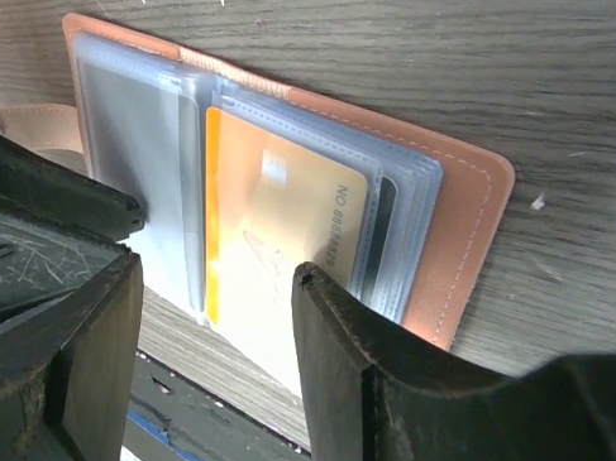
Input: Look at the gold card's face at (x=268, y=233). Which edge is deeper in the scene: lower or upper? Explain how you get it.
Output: Normal (right, down, forward): [-0.56, 0.42, -0.71]
Result: lower
